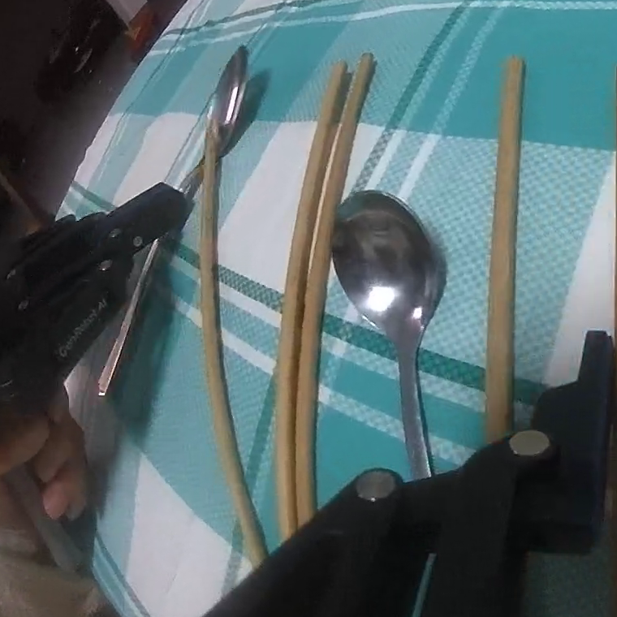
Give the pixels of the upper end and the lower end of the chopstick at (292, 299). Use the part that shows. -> (345, 62) and (290, 540)
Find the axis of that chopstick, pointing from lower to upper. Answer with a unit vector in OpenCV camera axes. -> [0.12, -0.94, 0.32]
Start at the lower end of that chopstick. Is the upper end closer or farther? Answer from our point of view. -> farther
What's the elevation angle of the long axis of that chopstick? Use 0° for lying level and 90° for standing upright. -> 0°
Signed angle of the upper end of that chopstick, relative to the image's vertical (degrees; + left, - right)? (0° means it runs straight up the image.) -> -6
